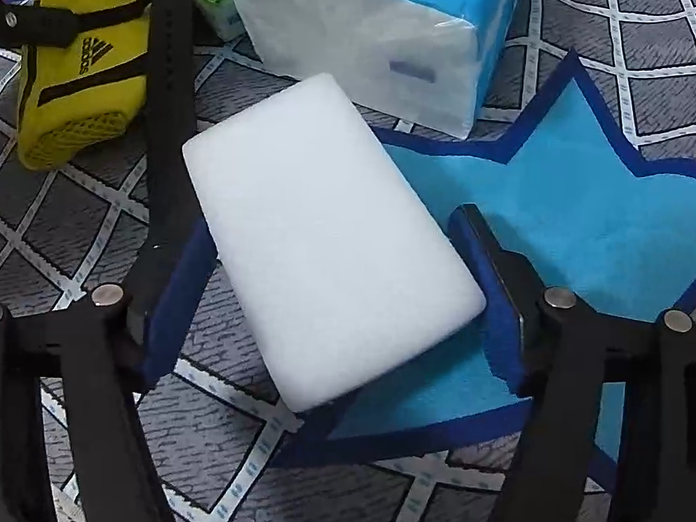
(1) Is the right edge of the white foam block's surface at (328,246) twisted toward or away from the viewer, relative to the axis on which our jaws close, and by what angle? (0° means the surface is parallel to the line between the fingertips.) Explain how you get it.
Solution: Normal (right, down, forward): (-0.09, -0.27, -0.96)
Line between the fingertips: (1.00, 0.00, 0.03)
Result: Toward by 7 degrees.
